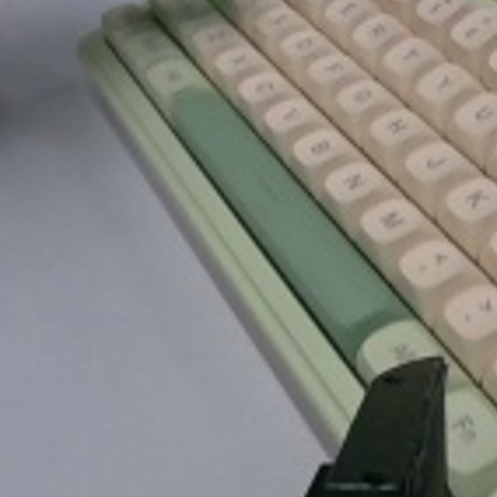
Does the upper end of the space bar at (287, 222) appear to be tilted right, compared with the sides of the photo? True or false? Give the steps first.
Ends: upper (185, 91); lower (377, 339)
Result: false
